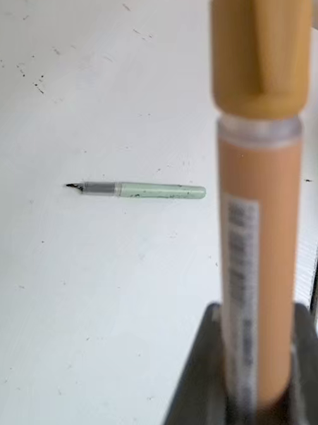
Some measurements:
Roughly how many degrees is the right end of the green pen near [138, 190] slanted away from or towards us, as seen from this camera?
7° away
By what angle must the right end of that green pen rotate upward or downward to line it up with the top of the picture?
Turn it 3° up
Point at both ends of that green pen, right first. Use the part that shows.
[205, 193] and [66, 187]
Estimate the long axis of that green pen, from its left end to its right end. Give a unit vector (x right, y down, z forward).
[0.98, 0.05, 0.17]
